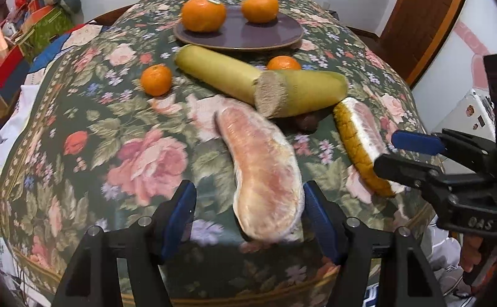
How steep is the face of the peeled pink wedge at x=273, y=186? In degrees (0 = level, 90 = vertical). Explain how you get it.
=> Normal (right, down, forward): x=0.05, y=-0.61, z=-0.79
Up: x=0.12, y=-0.50, z=-0.86
Result: 9°
